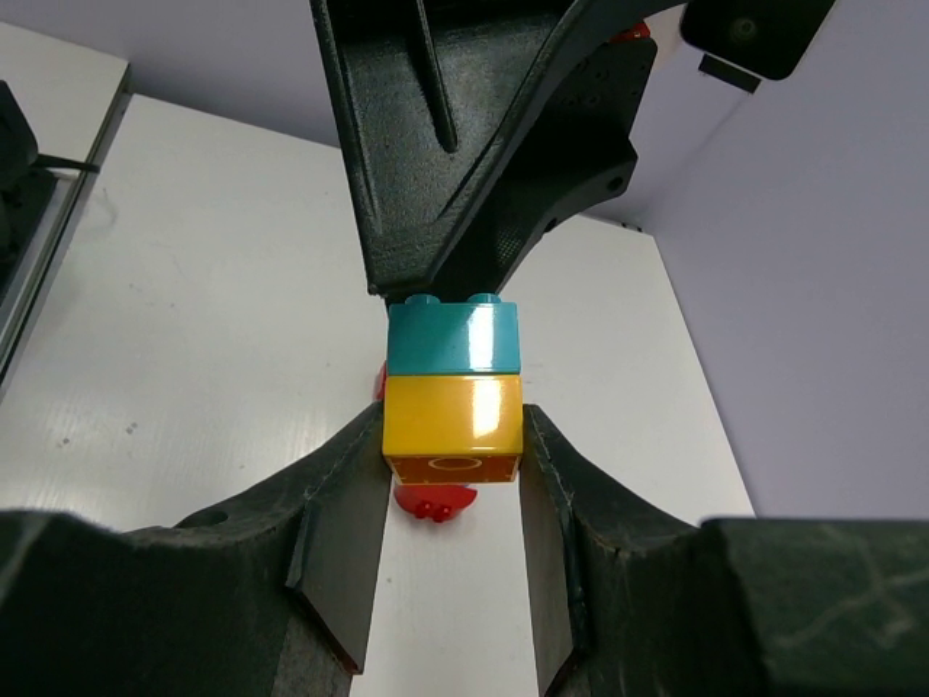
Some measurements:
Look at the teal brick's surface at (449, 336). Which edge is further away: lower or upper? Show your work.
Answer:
Normal (right, down, forward): x=-0.03, y=-0.40, z=-0.92
Result: The upper edge
